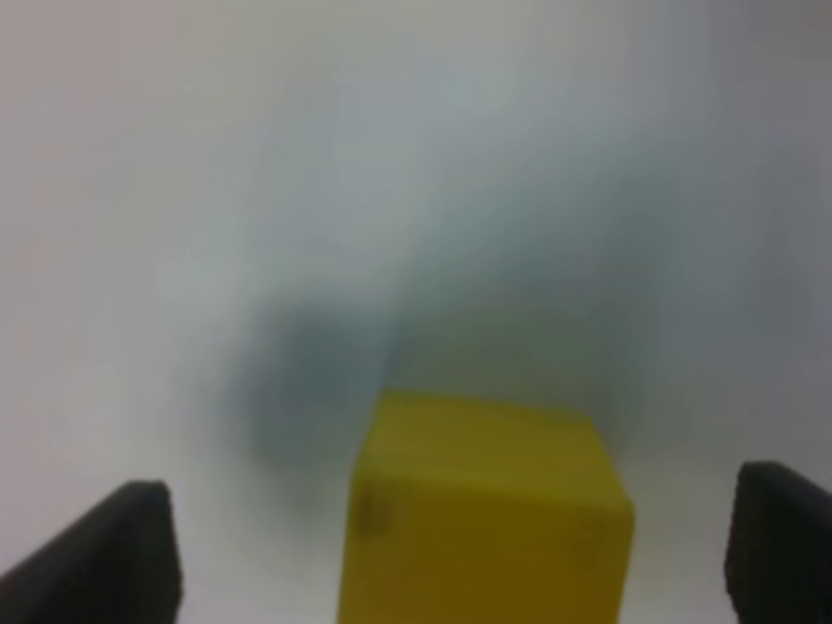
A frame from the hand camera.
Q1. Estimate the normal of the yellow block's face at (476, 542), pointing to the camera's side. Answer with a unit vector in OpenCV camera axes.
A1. [-0.03, 0.12, -0.99]

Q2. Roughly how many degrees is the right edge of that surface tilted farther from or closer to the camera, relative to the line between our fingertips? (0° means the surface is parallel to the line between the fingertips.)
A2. Closer by 4°

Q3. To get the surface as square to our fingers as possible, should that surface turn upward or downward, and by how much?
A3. Turn it down by 16°

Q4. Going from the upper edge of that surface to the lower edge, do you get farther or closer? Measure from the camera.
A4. Farther

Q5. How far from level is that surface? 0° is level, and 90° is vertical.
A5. 1°

